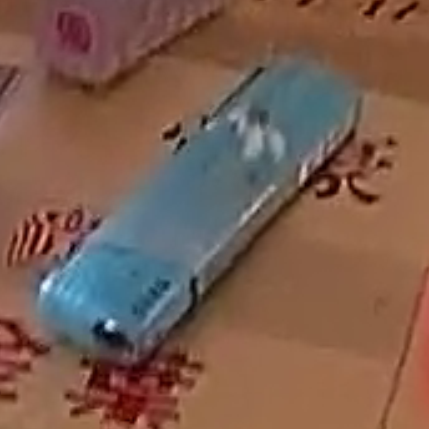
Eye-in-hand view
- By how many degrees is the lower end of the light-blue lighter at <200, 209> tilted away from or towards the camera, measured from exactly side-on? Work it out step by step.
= Ends: lower <64, 351>; upper <336, 66>
Axis, upper to lower (right, down, forward): [-0.55, 0.59, -0.59]
Result: Towards by 37°
